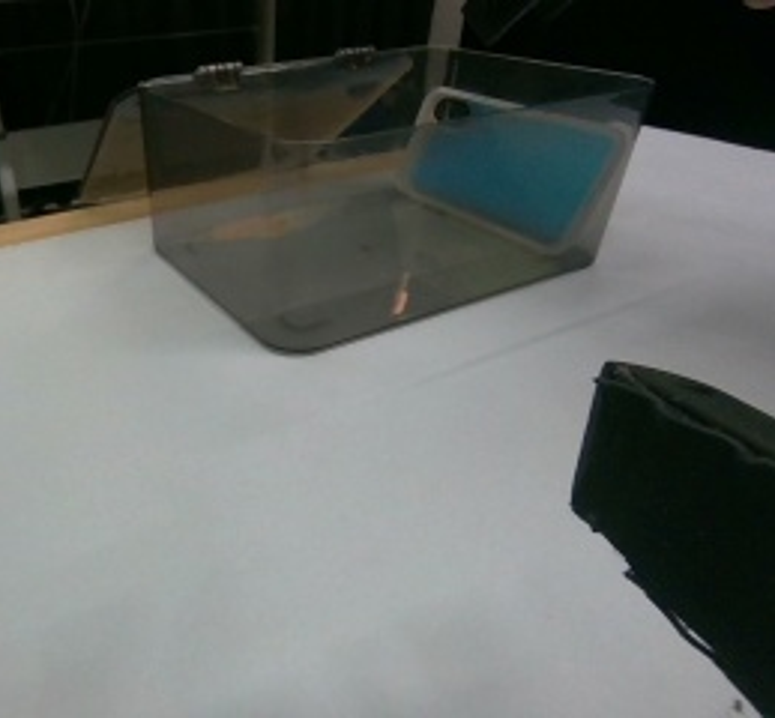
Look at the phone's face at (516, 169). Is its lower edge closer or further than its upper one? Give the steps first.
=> Normal (right, down, forward): x=0.63, y=0.49, z=-0.60
Result: further
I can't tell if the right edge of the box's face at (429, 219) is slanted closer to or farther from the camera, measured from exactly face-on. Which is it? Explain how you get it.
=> Normal (right, down, forward): x=0.62, y=0.49, z=-0.61
Result: farther from the camera
